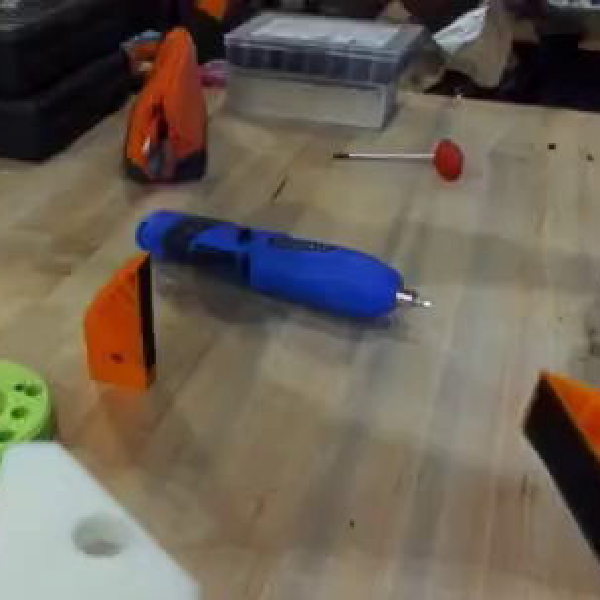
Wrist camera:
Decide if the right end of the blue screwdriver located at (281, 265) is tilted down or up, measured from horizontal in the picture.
Down.
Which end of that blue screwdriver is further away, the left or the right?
Left.
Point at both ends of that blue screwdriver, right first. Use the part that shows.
(429, 308) and (138, 224)
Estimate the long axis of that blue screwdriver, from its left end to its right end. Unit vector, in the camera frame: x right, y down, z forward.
x=0.90, y=0.28, z=-0.34
